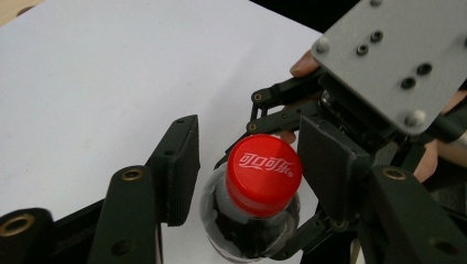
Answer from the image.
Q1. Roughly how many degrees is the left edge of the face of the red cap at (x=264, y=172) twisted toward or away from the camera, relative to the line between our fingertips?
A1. Toward the camera by 7°

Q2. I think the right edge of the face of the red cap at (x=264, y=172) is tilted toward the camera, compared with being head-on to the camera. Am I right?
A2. No

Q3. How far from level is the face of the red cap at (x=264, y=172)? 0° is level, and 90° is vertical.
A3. 9°

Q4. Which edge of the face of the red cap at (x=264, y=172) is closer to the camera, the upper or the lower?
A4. The lower edge

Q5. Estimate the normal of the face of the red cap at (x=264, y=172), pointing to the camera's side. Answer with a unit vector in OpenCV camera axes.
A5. x=0.11, y=-0.57, z=-0.81

